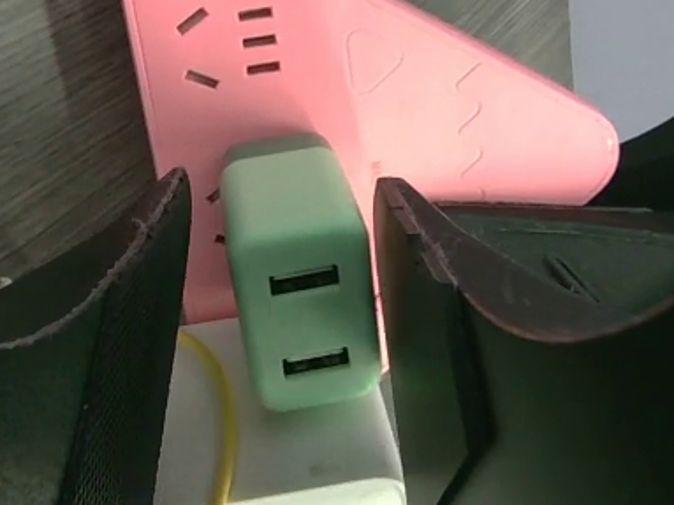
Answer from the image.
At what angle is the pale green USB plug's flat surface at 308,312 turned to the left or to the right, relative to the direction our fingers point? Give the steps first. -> Normal (right, down, forward): x=0.15, y=0.34, z=-0.93
Fingers: x=-0.04, y=-0.89, z=0.45
Result: 7° to the right
